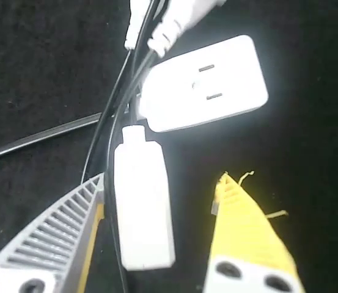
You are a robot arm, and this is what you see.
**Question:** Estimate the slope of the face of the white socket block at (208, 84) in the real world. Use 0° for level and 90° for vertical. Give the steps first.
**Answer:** Normal (right, down, forward): [-0.02, 0.06, -1.00]
Up: [0.03, -0.04, -1.00]
Result: 6°

